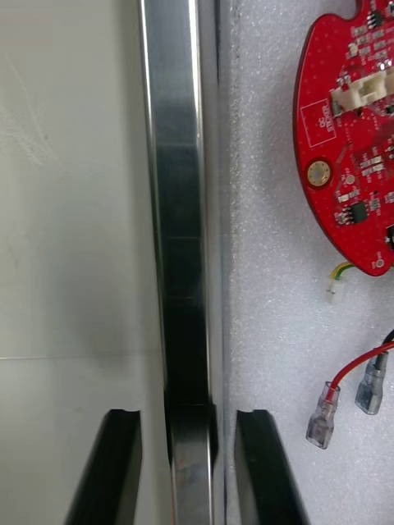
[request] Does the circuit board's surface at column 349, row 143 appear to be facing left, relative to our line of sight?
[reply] no
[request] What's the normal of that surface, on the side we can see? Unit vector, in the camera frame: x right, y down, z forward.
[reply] (0.16, 0.25, -0.95)
